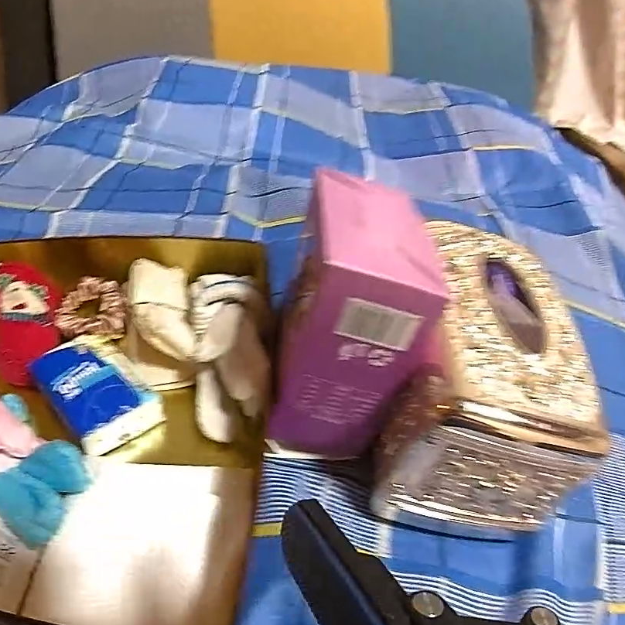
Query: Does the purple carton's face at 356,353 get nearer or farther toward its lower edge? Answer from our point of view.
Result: Farther.
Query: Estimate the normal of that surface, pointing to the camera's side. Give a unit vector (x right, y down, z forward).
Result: (-0.02, 0.62, -0.79)
